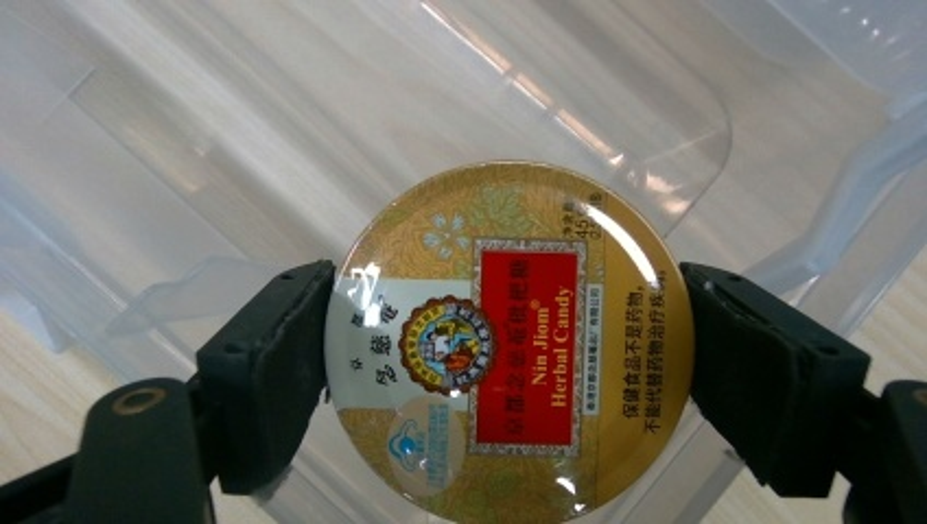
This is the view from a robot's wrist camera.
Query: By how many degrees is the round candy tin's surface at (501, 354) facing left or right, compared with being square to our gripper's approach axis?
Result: 0°
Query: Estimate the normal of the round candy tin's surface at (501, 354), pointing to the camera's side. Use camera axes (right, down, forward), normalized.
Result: (0.01, -0.04, -1.00)
